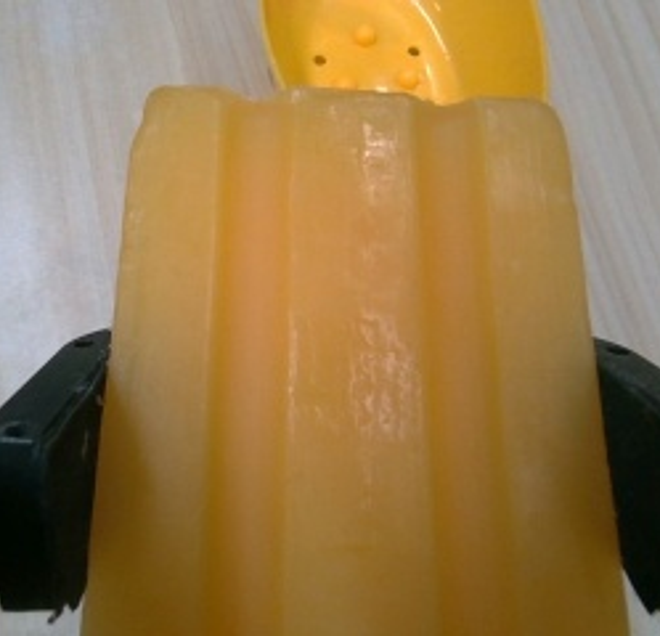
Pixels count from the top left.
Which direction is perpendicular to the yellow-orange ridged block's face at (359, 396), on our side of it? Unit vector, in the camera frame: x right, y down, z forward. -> x=0.09, y=-0.22, z=-0.97
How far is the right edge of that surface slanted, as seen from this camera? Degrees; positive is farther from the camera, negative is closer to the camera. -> 8
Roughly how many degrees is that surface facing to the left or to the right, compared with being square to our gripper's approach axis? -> 0°
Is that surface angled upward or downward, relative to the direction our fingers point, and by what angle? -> 31° upward
